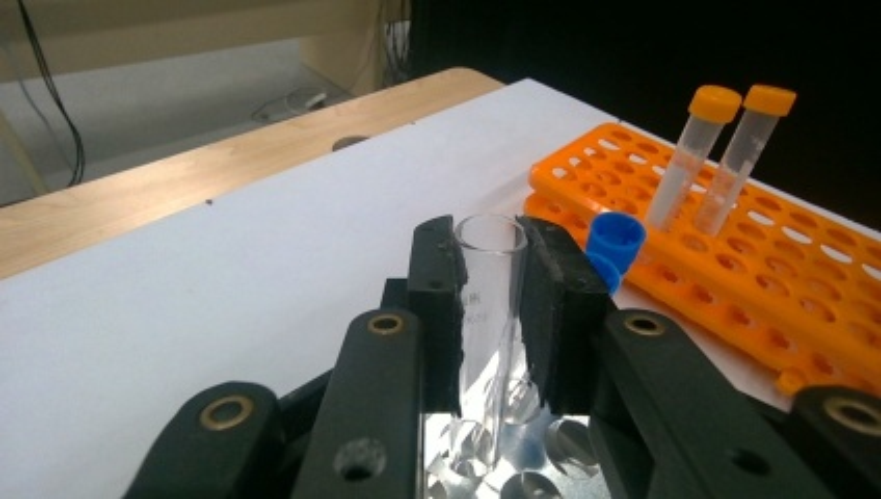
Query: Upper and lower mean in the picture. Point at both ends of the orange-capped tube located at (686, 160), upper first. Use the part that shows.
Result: (723, 87) and (654, 226)
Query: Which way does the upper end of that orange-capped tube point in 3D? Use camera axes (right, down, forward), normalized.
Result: x=0.08, y=-0.75, z=-0.66
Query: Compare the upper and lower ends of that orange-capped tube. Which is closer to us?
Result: the upper end
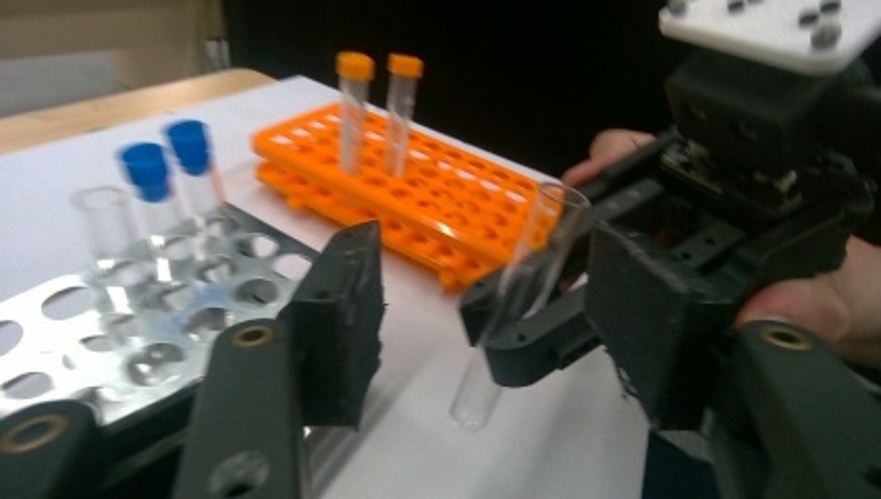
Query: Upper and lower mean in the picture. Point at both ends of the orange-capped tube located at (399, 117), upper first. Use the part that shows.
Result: (406, 55) and (393, 174)
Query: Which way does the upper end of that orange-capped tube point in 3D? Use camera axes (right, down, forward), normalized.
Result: x=0.15, y=-0.89, z=-0.42
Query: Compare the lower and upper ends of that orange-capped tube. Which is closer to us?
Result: the upper end
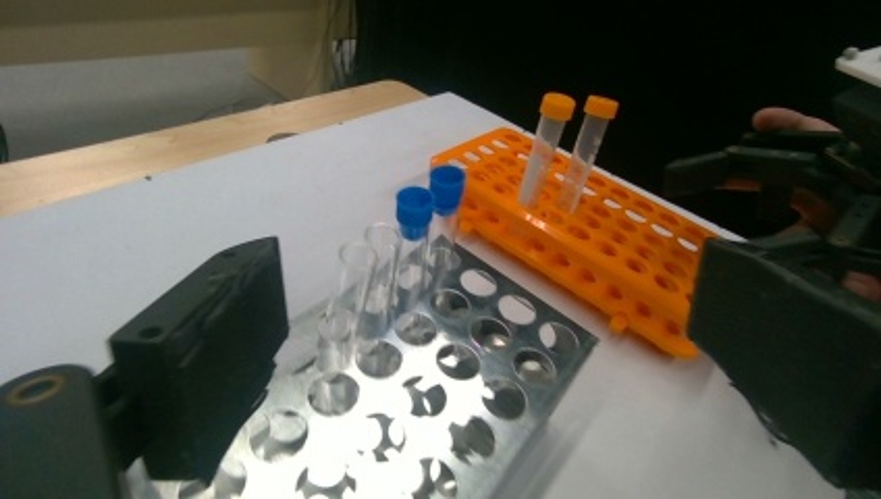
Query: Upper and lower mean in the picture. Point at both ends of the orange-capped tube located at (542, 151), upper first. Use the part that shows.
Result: (562, 93) and (523, 205)
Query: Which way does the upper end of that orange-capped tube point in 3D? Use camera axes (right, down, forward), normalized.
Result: x=0.18, y=-0.77, z=-0.61
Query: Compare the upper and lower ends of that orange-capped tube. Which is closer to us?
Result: the upper end
